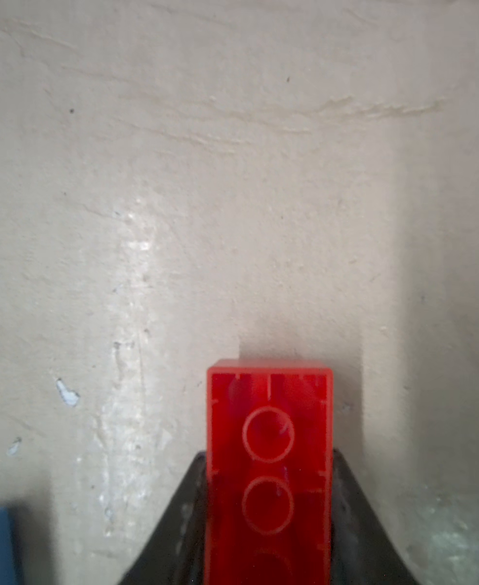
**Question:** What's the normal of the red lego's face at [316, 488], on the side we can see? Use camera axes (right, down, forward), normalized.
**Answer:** x=-0.09, y=-0.13, z=-0.99

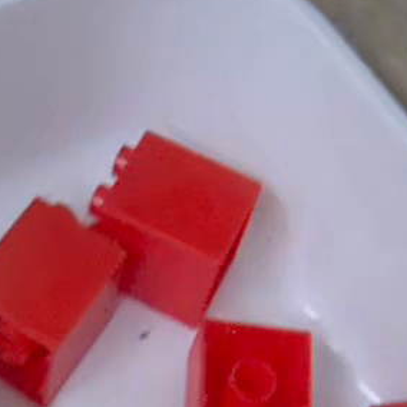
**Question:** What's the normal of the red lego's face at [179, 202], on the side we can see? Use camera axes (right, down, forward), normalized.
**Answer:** x=0.18, y=-0.61, z=-0.77

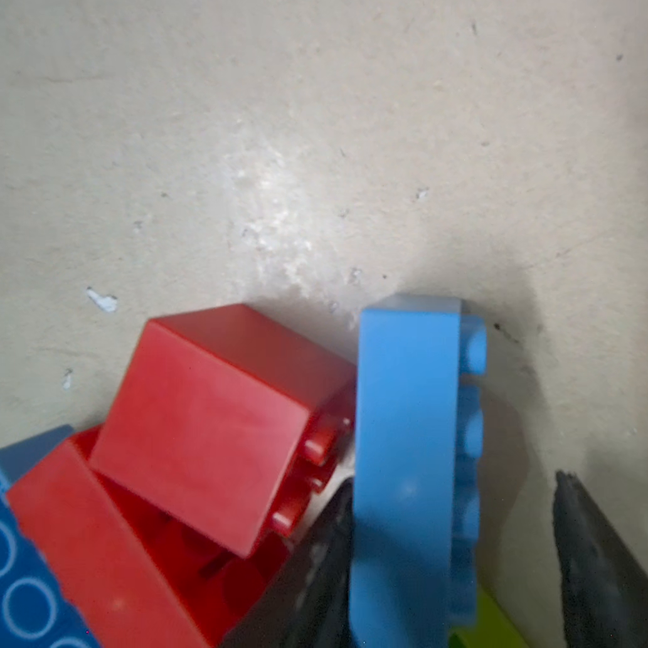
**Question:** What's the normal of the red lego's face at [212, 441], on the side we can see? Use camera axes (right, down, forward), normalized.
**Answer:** x=-0.37, y=0.11, z=-0.92

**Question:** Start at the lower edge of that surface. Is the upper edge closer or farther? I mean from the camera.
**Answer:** Closer.

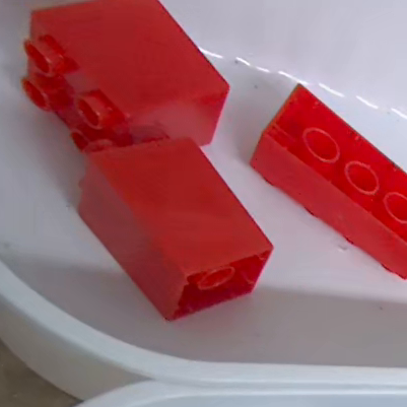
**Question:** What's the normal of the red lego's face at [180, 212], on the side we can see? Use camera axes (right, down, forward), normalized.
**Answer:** x=0.22, y=-0.52, z=-0.83

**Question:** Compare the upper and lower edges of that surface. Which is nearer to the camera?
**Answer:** Lower.

